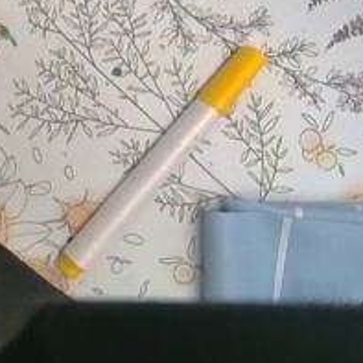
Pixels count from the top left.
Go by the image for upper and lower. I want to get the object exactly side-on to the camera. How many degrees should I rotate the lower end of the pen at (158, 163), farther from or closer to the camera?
turn it farther from the camera by 3 degrees
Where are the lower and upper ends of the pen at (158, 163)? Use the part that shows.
(61, 270) and (259, 51)
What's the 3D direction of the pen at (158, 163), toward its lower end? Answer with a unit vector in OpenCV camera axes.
[-0.65, 0.76, -0.05]
